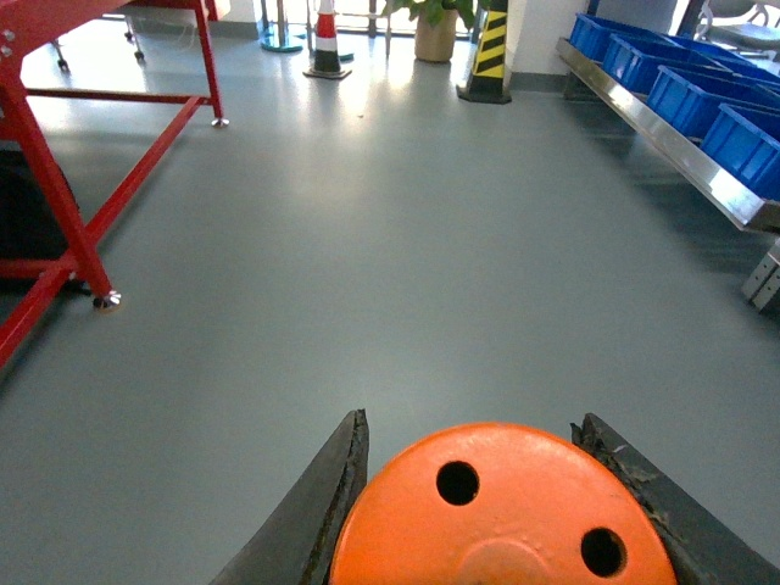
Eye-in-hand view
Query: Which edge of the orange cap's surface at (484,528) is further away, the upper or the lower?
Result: the upper edge
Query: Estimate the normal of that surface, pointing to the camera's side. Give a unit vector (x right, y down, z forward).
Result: x=-0.07, y=-0.63, z=-0.77
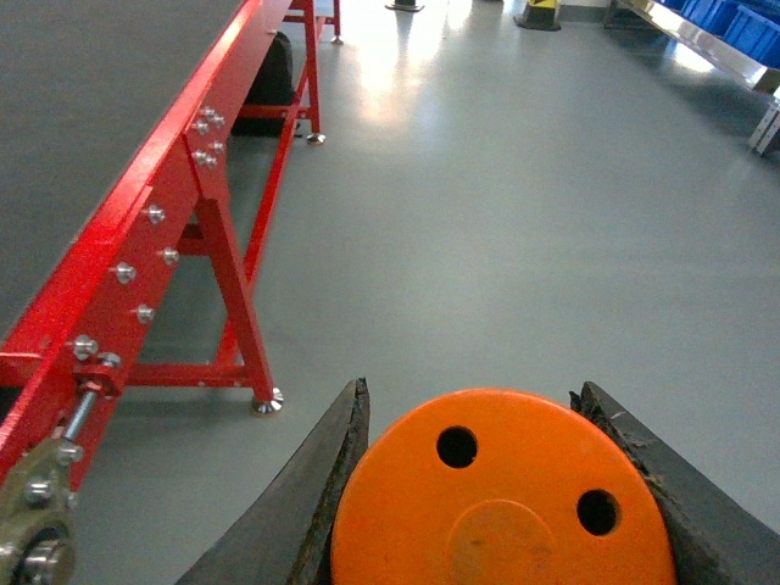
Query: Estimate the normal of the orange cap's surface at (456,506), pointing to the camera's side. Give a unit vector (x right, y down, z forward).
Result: x=-0.12, y=-0.41, z=-0.90
